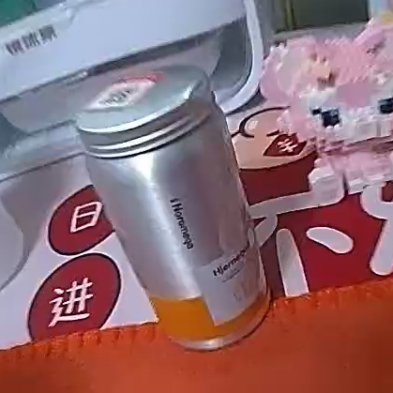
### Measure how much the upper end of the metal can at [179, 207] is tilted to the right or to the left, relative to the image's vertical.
To the left by 19 deg

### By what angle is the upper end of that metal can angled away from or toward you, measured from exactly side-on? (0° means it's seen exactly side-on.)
Toward me by 31 deg

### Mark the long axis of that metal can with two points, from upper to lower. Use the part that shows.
[134, 71] and [227, 344]

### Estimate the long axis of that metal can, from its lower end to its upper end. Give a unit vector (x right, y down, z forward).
[-0.27, -0.84, -0.48]

